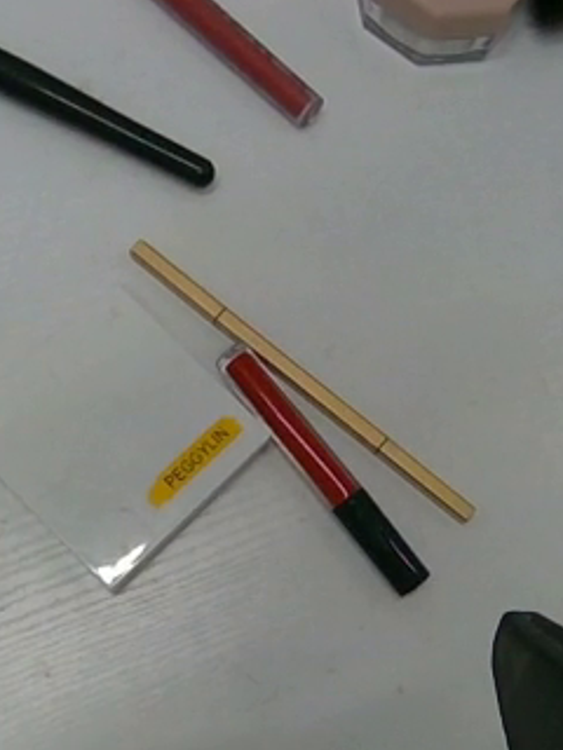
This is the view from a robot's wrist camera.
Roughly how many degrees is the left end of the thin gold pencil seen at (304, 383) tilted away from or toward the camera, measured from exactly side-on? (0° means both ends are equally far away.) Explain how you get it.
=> Ends: left (132, 246); right (472, 517)
Axis, right to left (right, down, forward): x=-0.78, y=-0.62, z=0.12
Result: 6° away.
